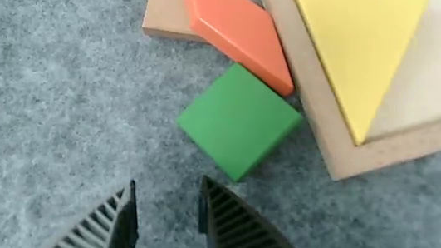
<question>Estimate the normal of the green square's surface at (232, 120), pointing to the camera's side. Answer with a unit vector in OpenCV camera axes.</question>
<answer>(0.04, -0.18, -0.98)</answer>
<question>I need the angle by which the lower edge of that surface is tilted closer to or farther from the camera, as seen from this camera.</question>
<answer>11 degrees closer</answer>
